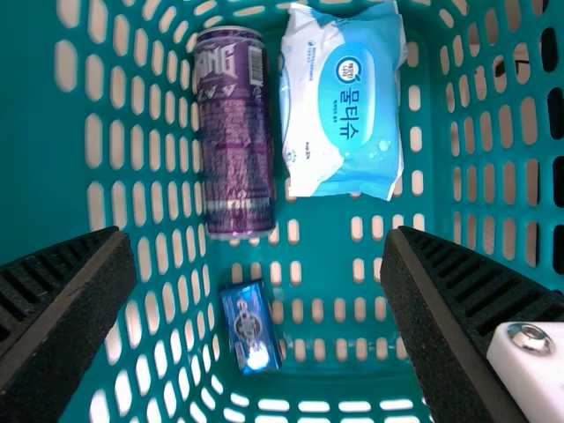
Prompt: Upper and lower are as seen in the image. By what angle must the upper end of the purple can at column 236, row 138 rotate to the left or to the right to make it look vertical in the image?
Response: turn it to the right by 5°

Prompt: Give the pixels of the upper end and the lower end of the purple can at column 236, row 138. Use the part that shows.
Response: column 227, row 26 and column 244, row 238

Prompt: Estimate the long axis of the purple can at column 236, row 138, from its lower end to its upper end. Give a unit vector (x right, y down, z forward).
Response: x=-0.07, y=-0.99, z=-0.09

